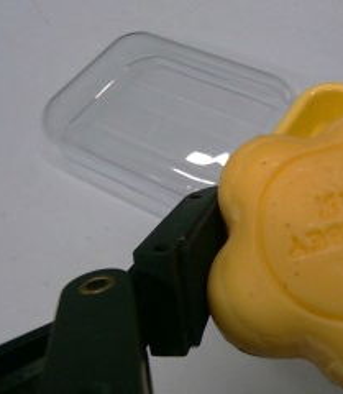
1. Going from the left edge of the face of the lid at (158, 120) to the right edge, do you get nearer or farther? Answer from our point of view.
Nearer
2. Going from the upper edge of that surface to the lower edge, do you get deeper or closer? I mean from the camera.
Closer
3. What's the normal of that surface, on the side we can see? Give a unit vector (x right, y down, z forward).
(-0.34, -0.47, -0.82)
